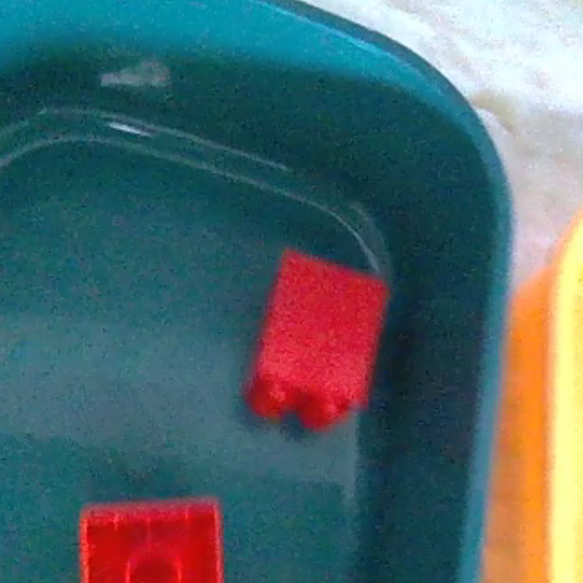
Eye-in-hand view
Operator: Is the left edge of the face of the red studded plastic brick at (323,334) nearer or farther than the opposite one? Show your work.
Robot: Normal (right, down, forward): (0.19, -0.33, -0.93)
Result: Nearer.
